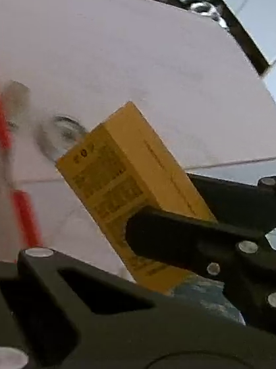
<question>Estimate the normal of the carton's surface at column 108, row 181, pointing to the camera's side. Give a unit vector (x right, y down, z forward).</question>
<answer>x=-0.40, y=0.31, z=-0.86</answer>
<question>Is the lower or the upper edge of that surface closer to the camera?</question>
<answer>Upper.</answer>
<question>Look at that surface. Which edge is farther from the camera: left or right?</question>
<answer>Left.</answer>
